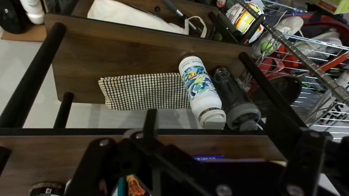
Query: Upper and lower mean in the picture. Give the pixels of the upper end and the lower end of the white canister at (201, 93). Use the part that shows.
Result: (185, 57) and (217, 130)
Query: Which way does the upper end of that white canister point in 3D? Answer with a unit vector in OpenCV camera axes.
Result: x=-0.21, y=-0.71, z=0.67
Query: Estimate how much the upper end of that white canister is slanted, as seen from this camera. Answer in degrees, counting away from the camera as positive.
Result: 42
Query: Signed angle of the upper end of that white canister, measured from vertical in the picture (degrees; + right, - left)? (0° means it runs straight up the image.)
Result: -23
